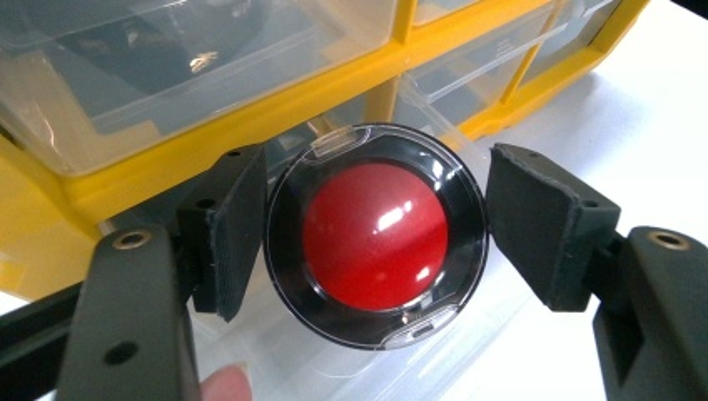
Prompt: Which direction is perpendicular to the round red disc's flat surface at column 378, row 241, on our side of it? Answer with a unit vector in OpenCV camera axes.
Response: [0.07, -0.13, -0.99]

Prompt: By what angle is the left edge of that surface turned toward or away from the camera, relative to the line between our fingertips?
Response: Toward the camera by 4°.

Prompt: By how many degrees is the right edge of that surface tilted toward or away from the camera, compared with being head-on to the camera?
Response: Away from the camera by 8°.

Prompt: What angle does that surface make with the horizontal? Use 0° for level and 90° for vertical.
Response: 24°.

